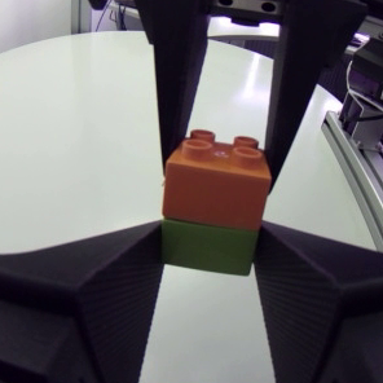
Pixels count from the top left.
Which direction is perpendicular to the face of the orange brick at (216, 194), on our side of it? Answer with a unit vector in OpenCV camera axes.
[-0.13, 0.41, -0.90]
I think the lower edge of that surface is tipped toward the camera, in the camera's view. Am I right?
No
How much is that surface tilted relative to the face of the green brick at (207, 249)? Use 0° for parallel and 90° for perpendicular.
1 degree
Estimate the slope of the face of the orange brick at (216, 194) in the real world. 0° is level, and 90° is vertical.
71 degrees
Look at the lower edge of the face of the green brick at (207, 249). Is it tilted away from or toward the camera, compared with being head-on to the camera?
Away
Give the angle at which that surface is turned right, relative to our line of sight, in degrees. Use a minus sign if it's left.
-7
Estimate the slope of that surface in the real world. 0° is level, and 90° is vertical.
71 degrees
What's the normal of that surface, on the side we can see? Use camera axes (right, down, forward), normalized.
[-0.15, 0.41, -0.90]
